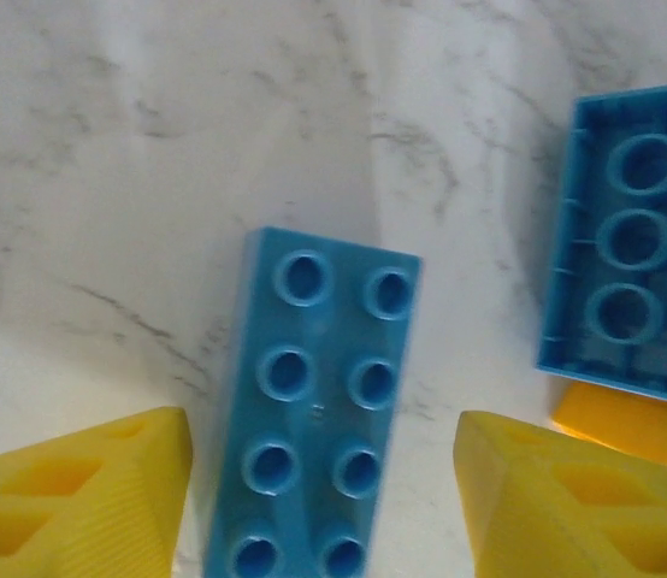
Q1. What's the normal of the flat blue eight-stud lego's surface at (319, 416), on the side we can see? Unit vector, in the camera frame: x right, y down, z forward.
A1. [0.28, 0.02, -0.96]

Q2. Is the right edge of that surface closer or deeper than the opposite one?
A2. Deeper.

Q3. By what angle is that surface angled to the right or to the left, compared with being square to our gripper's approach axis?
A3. 18 degrees right.

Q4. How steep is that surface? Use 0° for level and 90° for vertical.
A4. 3 degrees.

